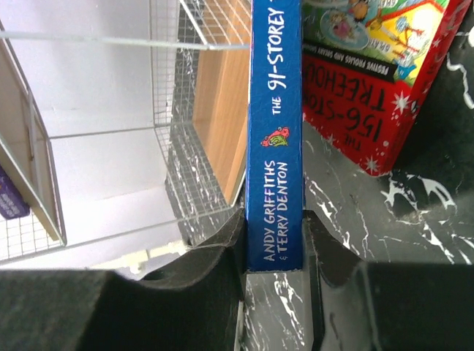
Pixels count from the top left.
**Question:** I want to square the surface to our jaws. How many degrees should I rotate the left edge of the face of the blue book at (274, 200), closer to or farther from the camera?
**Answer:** turn it 4° farther from the camera

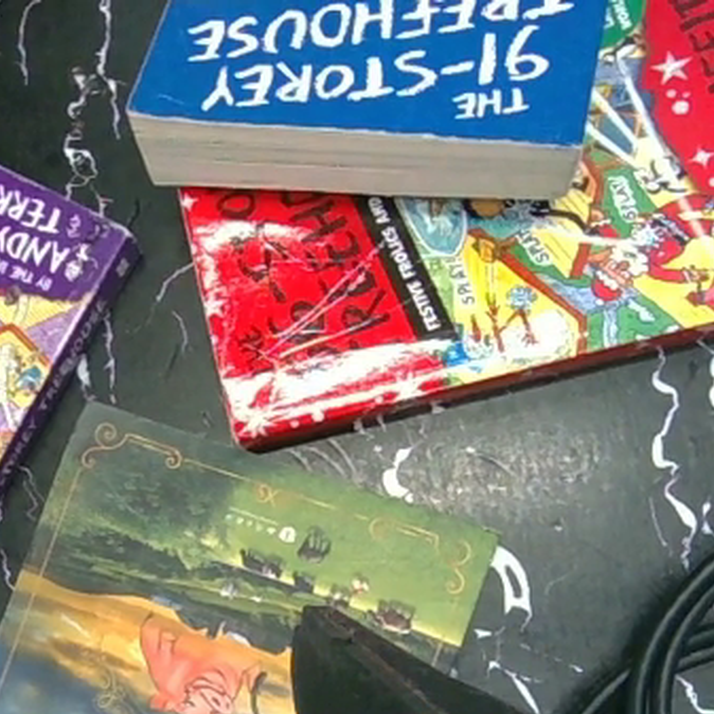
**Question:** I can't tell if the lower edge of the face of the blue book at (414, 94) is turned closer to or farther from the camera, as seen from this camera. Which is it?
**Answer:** closer

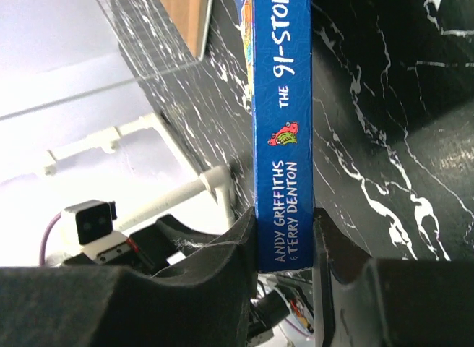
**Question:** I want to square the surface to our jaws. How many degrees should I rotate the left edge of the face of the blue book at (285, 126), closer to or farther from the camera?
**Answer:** turn it 5° farther from the camera

